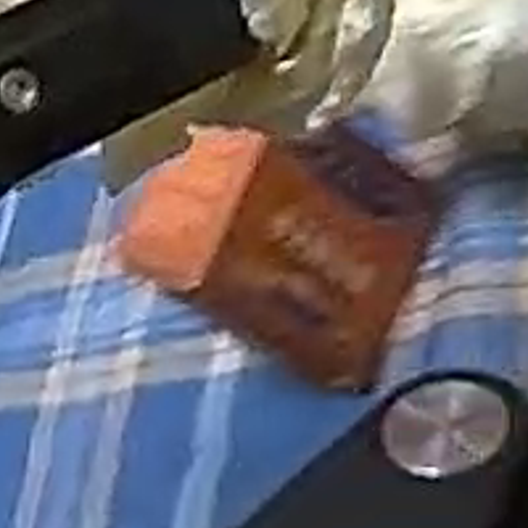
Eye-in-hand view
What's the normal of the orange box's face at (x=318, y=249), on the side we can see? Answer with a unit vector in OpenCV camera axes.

x=0.44, y=0.16, z=-0.88

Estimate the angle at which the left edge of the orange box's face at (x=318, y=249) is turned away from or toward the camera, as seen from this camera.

28 degrees toward

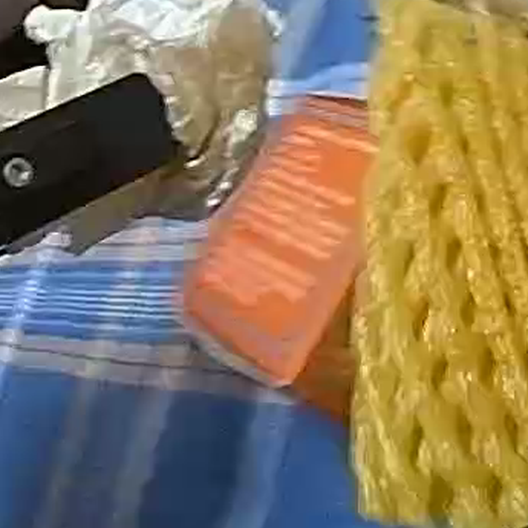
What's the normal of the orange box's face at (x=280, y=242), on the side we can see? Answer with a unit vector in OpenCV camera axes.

x=-0.71, y=-0.46, z=-0.54

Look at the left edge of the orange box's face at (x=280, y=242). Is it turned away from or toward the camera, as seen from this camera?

away

